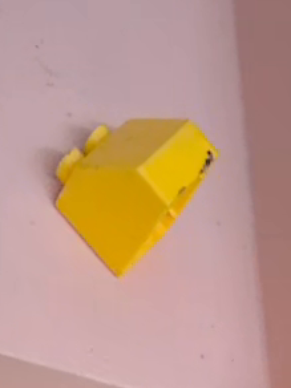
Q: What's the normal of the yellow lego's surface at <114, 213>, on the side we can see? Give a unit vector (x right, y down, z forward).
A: x=-0.50, y=0.31, z=-0.81
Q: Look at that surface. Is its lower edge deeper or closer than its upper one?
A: deeper
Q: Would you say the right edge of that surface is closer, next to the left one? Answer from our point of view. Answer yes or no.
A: yes
